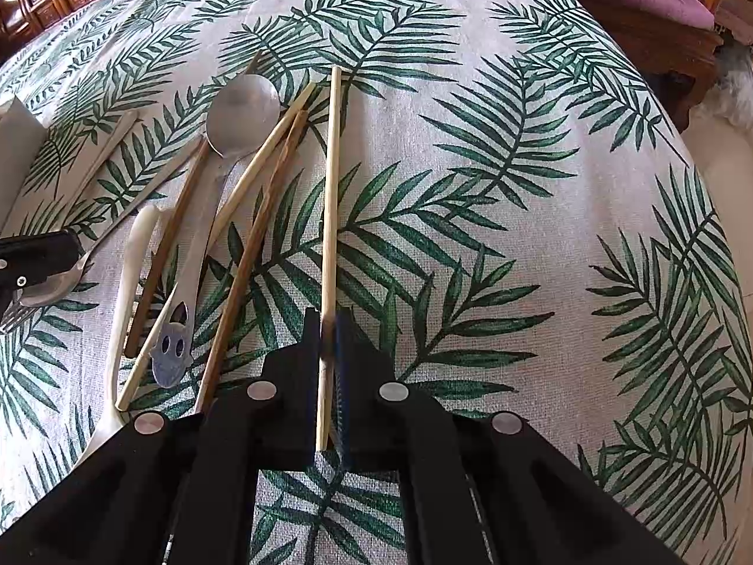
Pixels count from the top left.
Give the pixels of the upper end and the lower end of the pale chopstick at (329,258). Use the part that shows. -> (334,65) and (324,451)
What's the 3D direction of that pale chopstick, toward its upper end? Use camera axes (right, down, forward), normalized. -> (-0.03, -0.92, 0.39)
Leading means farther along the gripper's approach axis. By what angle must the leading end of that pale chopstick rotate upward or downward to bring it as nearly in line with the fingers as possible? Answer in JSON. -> {"turn": "down", "degrees": 44}
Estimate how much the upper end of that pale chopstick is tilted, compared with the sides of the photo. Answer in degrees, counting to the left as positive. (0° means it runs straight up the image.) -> -2
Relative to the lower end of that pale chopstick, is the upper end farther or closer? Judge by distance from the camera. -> farther
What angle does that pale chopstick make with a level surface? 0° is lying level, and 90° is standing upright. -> 2°
